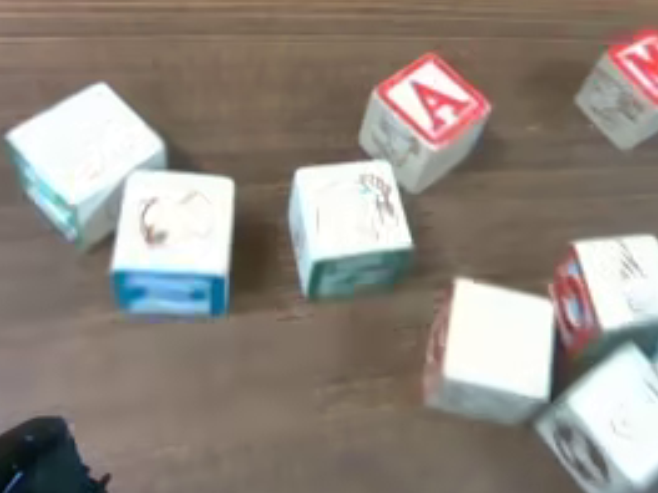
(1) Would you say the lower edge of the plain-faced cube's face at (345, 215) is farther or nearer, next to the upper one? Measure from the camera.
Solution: nearer
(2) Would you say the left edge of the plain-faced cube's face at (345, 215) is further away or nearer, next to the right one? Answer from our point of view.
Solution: nearer
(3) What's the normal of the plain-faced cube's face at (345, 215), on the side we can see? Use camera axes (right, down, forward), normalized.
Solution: (0.15, -0.41, -0.90)
